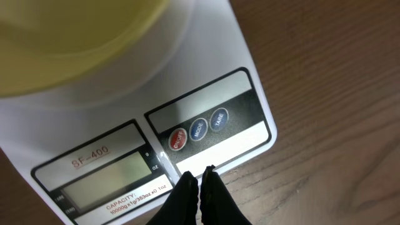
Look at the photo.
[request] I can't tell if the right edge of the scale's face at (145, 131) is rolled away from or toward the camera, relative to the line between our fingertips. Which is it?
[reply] Away from the camera.
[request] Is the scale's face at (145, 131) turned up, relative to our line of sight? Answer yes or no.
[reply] No.
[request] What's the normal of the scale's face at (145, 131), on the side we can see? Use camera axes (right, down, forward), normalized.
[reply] [0.17, 0.24, -0.96]
